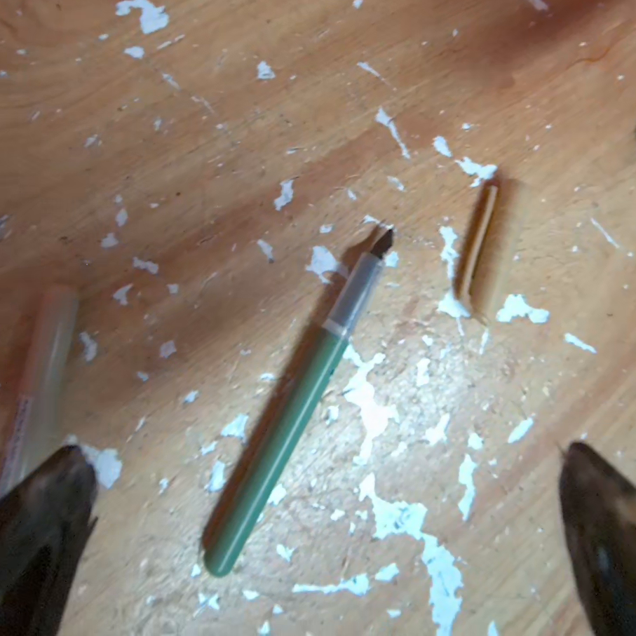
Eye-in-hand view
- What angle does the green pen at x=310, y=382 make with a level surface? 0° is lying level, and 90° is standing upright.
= 1 degree
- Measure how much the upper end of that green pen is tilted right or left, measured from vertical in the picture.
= right by 27 degrees
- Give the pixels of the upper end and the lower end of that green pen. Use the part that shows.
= x=389, y=228 and x=213, y=574
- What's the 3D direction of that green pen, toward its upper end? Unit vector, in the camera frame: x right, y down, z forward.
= x=0.50, y=-0.87, z=0.04
